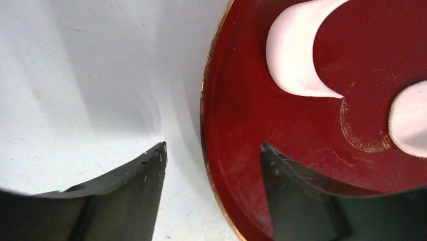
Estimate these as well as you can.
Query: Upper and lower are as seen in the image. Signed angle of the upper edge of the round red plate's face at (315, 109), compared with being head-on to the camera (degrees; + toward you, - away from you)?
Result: 8
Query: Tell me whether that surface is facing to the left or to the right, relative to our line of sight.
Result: To the right
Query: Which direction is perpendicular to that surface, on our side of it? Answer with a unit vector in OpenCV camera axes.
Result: x=0.15, y=0.16, z=-0.98
